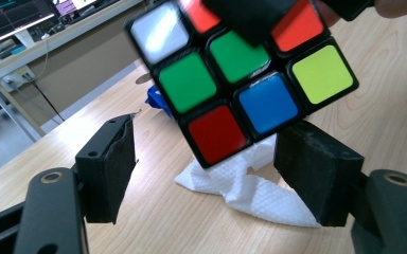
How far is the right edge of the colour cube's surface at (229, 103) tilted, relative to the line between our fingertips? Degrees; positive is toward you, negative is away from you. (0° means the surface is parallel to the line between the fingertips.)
0
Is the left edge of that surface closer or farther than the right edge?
Closer
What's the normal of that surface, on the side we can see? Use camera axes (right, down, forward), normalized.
x=0.09, y=0.22, z=-0.97
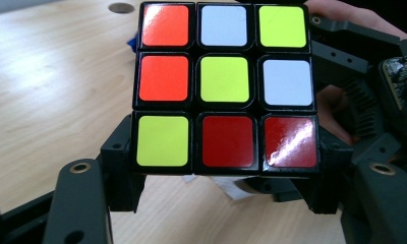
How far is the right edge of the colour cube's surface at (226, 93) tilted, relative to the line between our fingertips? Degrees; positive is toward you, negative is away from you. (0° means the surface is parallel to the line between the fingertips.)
3
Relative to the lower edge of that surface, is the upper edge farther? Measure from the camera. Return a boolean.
True
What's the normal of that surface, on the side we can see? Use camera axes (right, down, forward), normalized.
x=0.00, y=-0.16, z=-0.99
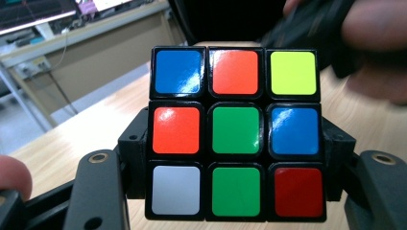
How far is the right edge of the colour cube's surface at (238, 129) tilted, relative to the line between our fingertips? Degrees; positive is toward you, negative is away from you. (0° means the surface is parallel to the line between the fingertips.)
3
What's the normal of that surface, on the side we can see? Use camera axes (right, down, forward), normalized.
x=-0.05, y=-0.04, z=-1.00
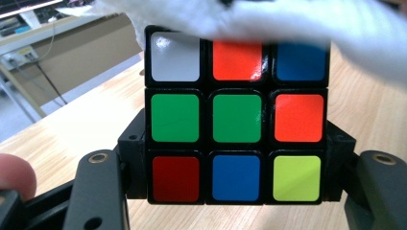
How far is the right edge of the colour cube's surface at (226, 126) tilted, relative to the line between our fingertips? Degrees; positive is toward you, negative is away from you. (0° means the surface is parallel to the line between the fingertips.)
3
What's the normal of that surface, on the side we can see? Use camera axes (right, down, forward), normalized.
x=-0.05, y=0.10, z=-0.99
